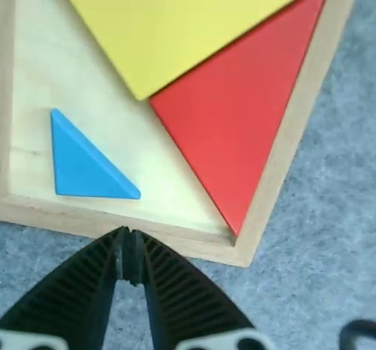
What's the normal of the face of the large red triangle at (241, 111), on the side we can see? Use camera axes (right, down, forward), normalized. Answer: x=0.09, y=0.38, z=-0.92
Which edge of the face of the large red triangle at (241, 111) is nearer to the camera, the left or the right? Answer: left
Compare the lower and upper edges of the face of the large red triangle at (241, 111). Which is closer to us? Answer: upper
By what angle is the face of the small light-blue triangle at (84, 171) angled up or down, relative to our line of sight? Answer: 22° down
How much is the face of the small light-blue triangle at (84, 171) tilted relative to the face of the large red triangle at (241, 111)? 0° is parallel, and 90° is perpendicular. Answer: 1°
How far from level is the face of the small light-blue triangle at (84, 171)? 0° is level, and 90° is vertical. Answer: 0°
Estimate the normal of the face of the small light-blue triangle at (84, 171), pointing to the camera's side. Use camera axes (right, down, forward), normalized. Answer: x=0.07, y=0.38, z=-0.92
